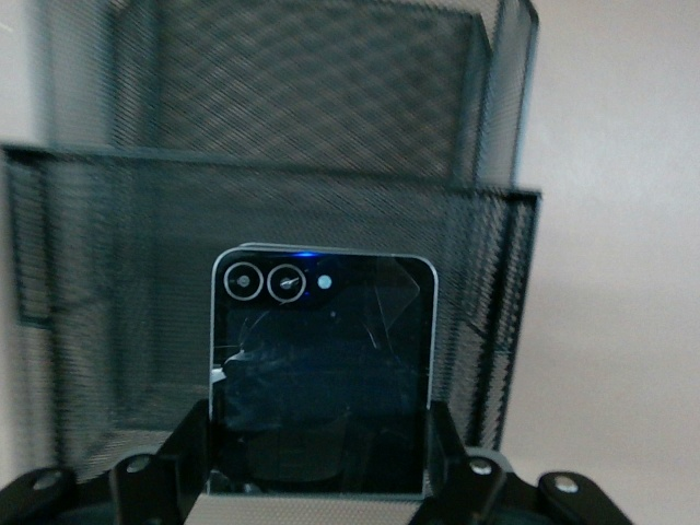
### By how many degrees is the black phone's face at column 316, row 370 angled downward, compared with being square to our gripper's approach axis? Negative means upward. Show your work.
Normal (right, down, forward): [0.06, 0.09, -0.99]
Fingers: [0.00, -0.11, 0.99]
Result: -1

